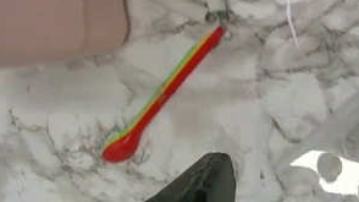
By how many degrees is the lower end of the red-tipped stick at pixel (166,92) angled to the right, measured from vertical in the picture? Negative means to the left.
-39
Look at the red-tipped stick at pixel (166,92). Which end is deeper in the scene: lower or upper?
the lower end
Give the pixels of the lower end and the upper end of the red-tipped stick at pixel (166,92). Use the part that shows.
(108,162) and (221,24)
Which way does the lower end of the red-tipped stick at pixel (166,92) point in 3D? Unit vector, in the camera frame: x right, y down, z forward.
[-0.52, 0.63, 0.57]
